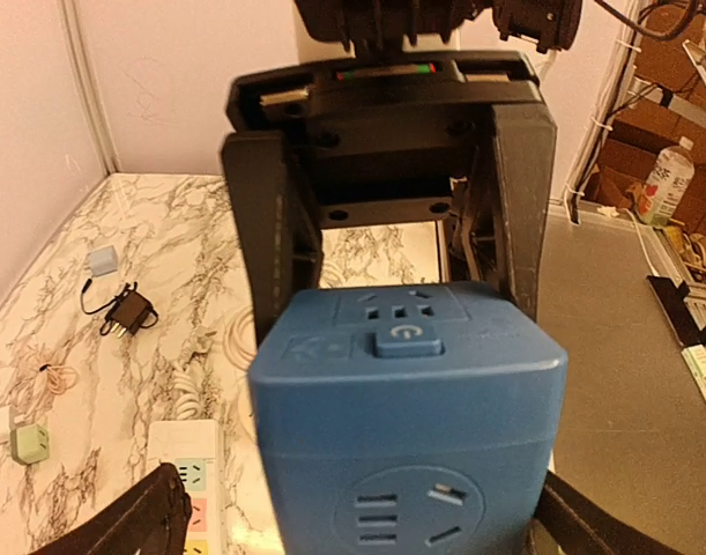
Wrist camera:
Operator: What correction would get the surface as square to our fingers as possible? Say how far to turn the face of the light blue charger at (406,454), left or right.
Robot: Turn it 3 degrees right.
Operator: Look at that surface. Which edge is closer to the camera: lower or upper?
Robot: The upper edge.
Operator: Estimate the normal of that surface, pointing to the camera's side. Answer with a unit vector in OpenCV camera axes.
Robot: (-0.04, 0.23, -0.97)
